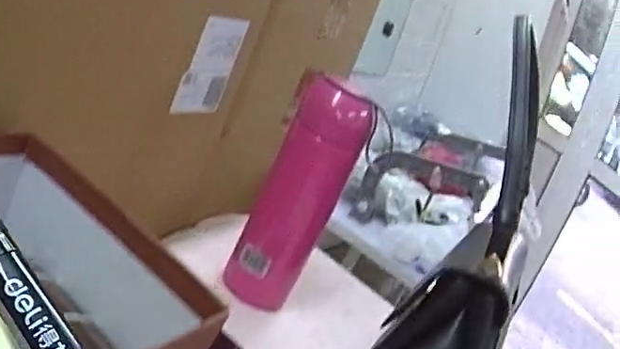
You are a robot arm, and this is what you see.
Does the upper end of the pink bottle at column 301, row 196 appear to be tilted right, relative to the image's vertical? Yep
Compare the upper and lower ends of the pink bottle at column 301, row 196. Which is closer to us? The upper end
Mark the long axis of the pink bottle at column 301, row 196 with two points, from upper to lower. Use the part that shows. column 350, row 88 and column 245, row 302
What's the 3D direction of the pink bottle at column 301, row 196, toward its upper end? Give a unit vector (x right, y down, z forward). [0.44, -0.85, -0.27]
